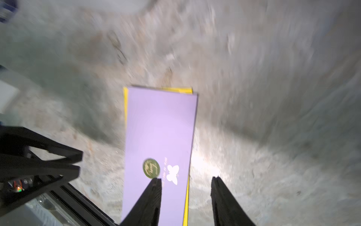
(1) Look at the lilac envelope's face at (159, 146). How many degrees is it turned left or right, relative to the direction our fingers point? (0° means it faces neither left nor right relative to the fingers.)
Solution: 16° left
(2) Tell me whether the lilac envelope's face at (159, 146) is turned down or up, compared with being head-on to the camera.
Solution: Down
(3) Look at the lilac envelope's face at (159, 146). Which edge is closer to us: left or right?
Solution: Right
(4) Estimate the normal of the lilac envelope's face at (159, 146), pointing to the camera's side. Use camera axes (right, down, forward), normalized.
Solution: (-0.29, 0.08, -0.95)
